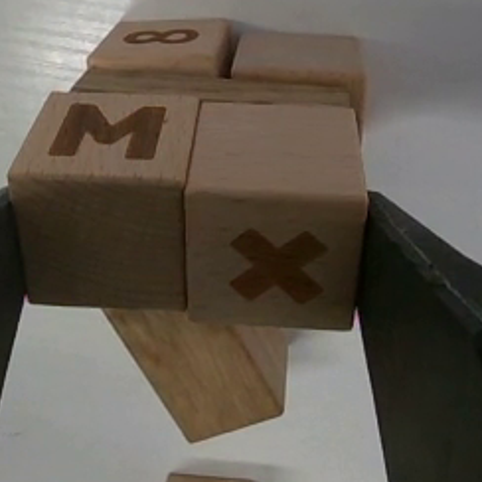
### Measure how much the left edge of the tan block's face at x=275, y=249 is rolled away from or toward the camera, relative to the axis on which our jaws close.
4° away

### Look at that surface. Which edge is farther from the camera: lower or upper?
lower

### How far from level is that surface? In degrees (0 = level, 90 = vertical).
4°

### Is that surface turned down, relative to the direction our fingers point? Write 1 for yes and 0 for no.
0

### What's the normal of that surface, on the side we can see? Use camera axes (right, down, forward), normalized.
x=-0.05, y=0.58, z=-0.81

